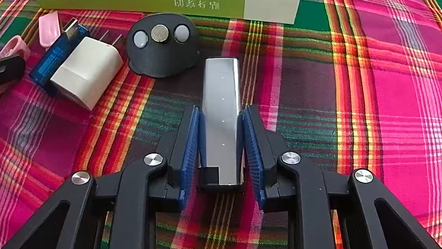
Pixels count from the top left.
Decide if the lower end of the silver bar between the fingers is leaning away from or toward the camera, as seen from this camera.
Toward the camera
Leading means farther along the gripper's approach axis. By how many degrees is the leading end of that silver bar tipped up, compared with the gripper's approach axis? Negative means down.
41
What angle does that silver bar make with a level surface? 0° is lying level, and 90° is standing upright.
4 degrees
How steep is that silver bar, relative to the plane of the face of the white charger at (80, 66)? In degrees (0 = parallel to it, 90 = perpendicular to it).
5 degrees
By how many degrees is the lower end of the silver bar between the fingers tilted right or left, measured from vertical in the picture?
1 degree left
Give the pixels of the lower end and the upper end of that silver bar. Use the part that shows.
(220, 189) and (222, 58)
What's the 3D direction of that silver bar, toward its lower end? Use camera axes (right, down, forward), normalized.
[-0.02, 0.95, -0.30]
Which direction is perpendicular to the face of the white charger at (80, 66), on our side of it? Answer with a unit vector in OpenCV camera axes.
[-0.01, -0.39, -0.92]
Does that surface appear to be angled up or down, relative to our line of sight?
Up
